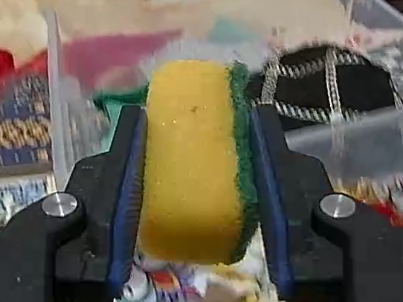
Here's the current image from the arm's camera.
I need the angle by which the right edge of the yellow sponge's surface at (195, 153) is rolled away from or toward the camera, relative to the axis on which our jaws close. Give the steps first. Normal (right, down, forward): (0.03, -0.57, -0.82)
Line between the fingertips: (1.00, 0.00, 0.02)
Result: 1 deg away
